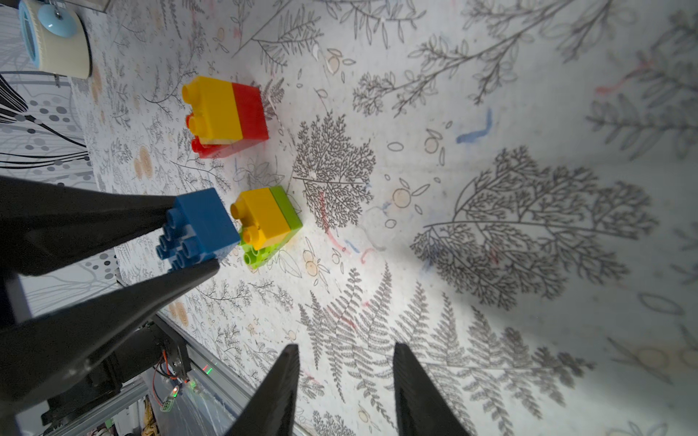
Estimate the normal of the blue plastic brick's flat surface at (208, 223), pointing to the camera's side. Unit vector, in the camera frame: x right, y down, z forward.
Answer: (0.64, -0.42, -0.64)
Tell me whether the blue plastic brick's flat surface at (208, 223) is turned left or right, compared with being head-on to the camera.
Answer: Right
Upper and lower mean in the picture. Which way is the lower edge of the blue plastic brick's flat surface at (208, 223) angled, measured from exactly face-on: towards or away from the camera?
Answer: Towards the camera
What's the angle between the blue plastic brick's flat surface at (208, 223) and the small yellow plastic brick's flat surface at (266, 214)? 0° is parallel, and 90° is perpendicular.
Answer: 5°
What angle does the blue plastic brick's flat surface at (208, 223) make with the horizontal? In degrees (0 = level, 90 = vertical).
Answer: 87°
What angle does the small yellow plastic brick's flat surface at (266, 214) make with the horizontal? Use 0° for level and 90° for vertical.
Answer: 84°
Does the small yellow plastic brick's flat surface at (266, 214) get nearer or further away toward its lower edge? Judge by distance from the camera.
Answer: Nearer
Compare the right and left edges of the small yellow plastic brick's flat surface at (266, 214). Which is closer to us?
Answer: The left edge
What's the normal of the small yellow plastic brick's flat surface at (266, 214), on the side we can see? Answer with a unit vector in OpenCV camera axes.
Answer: (0.57, -0.46, -0.68)
